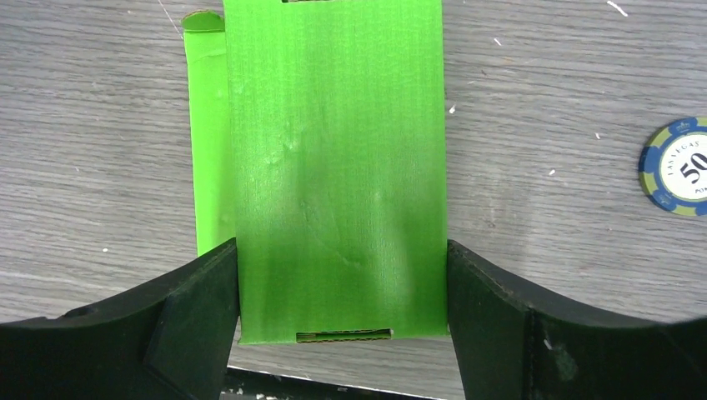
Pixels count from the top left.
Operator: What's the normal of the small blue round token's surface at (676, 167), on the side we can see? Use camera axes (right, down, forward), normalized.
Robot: x=-0.06, y=0.04, z=-1.00
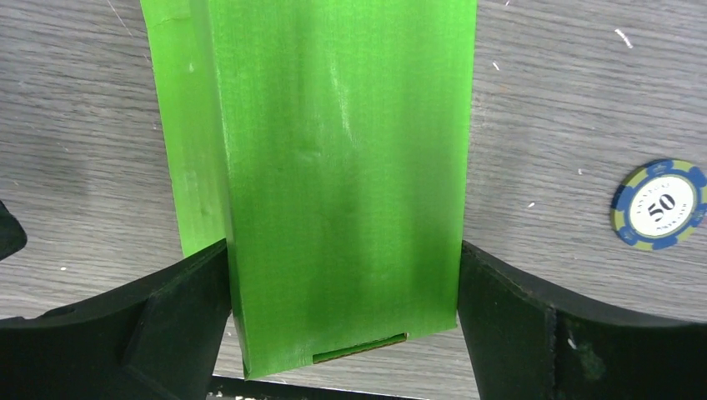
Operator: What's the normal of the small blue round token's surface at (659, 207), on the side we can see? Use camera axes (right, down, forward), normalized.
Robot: x=0.04, y=0.26, z=-0.97
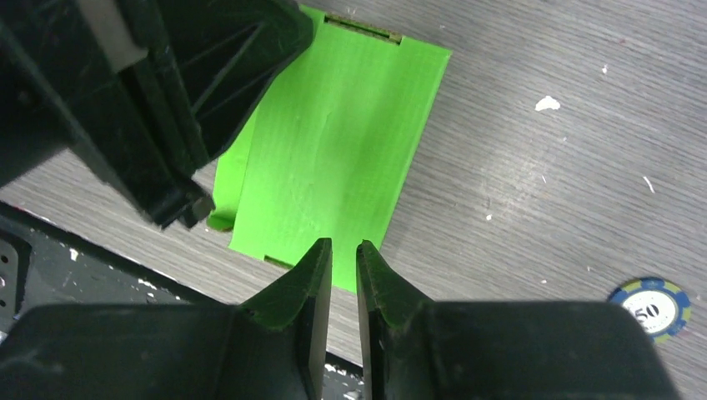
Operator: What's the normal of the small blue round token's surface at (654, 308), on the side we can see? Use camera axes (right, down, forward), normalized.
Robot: x=-0.17, y=0.29, z=-0.94
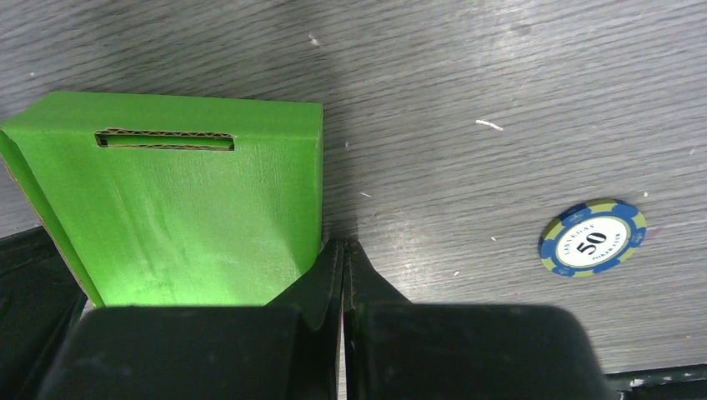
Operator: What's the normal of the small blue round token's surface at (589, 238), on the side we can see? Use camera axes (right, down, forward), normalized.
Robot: x=0.00, y=0.58, z=-0.81
